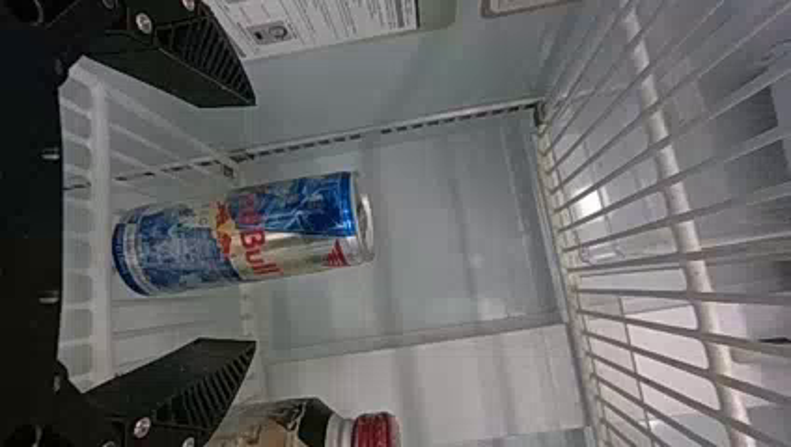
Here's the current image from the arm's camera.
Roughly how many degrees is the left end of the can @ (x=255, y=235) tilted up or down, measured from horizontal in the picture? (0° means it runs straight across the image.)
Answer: 10 deg down.
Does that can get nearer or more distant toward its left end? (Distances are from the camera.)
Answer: More distant.
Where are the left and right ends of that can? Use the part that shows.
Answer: (x=114, y=260) and (x=371, y=215)
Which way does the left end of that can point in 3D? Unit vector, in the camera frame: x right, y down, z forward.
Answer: [-0.98, 0.17, 0.08]
